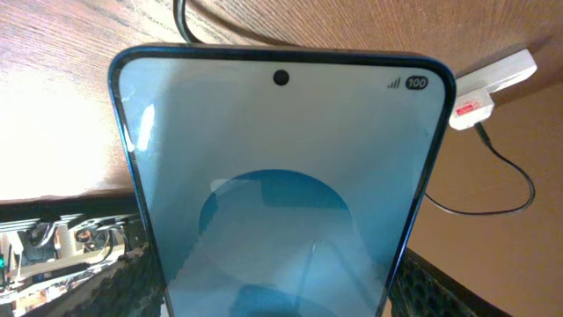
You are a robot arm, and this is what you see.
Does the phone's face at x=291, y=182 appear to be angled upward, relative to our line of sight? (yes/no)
no
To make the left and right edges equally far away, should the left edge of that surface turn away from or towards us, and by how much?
0 deg
